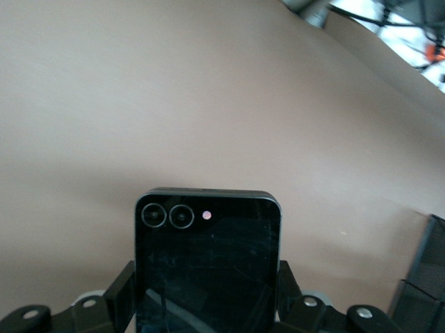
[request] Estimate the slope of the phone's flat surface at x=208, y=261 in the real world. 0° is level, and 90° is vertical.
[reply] 17°
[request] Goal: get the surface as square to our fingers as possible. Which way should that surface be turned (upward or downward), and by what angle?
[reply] turn it up by 1°
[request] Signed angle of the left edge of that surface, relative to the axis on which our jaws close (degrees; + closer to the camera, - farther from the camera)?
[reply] 1
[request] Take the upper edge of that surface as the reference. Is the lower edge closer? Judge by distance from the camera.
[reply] no
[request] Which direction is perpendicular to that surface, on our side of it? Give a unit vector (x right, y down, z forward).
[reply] [0.01, 0.09, -1.00]
